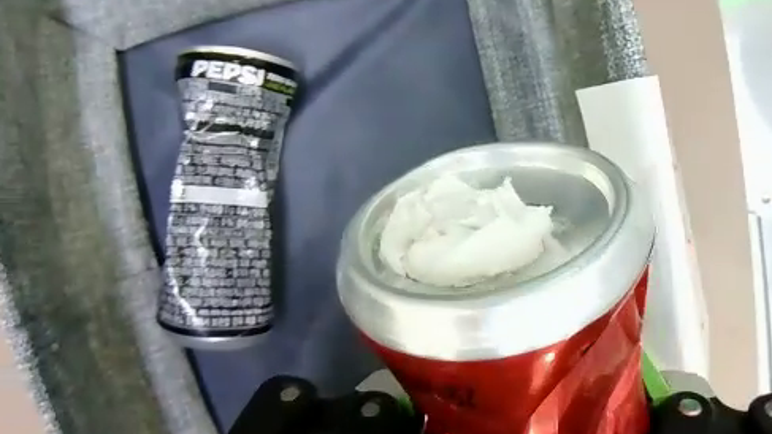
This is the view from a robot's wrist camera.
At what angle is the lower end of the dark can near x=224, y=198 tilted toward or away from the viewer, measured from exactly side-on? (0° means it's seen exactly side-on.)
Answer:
6° away from the viewer
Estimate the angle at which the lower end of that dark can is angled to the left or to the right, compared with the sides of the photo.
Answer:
6° to the left
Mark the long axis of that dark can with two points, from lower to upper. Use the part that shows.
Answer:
x=215, y=349 and x=247, y=49
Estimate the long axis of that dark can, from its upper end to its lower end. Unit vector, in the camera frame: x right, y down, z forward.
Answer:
x=-0.13, y=0.99, z=0.10
